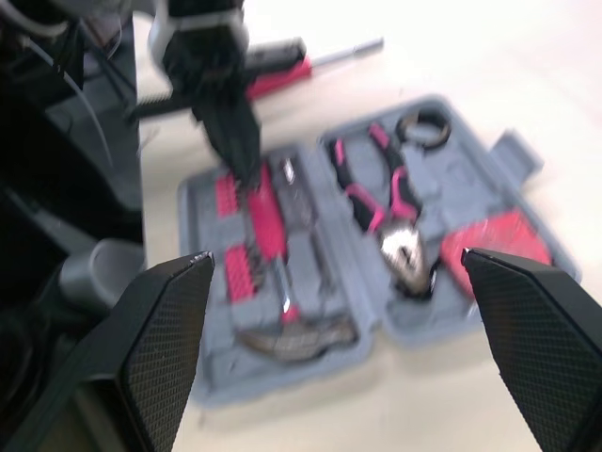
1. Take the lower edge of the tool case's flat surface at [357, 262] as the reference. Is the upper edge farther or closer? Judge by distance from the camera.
farther
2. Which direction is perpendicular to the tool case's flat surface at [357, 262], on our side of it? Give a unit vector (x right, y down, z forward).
[-0.19, -0.54, -0.82]
